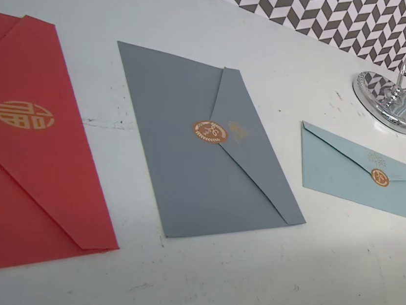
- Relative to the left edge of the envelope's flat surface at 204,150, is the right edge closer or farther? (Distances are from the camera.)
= Farther
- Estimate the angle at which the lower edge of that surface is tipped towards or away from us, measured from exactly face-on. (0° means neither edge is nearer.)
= 45° towards
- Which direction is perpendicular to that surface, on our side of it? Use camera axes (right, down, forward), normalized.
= (0.27, -0.68, -0.68)
